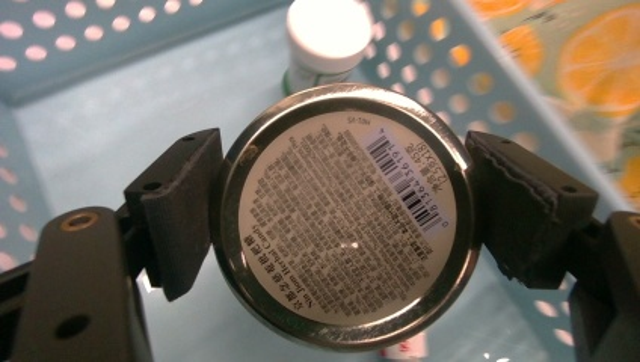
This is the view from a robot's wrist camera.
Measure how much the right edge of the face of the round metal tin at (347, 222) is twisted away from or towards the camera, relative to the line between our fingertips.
0°
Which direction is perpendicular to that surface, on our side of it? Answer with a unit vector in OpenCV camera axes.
[-0.01, 0.03, -1.00]
